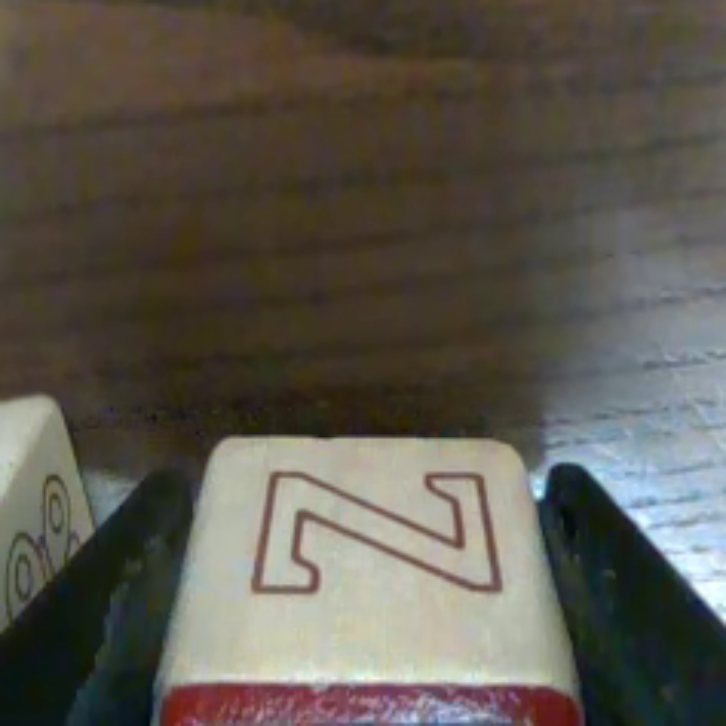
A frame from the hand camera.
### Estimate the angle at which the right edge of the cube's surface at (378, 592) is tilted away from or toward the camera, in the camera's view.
away by 2°

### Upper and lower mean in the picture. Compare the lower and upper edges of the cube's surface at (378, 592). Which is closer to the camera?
lower

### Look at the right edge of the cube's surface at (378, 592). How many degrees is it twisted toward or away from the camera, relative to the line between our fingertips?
0°

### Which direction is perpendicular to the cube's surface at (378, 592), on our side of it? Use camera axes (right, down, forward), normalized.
[0.02, -0.86, -0.52]

